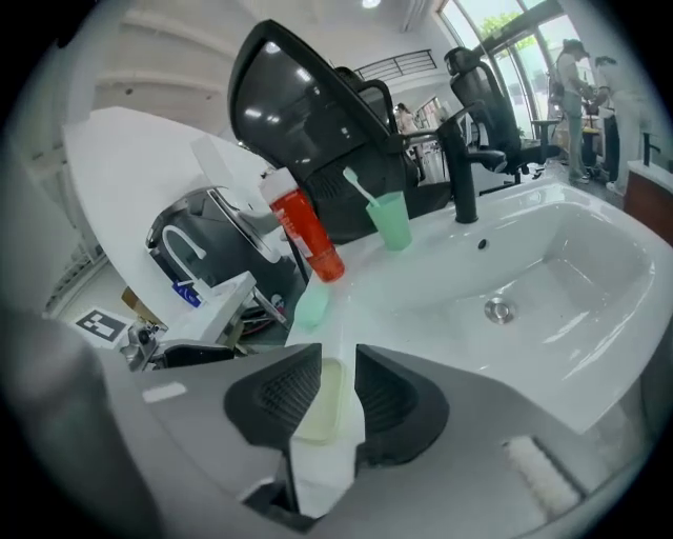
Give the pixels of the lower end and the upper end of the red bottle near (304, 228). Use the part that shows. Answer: (337, 279) and (269, 173)
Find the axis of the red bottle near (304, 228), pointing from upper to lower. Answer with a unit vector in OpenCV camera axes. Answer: x=0.46, y=0.73, z=0.51
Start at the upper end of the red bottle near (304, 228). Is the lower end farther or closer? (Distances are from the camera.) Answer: Farther
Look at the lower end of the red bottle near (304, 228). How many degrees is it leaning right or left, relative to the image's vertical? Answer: 32 degrees right
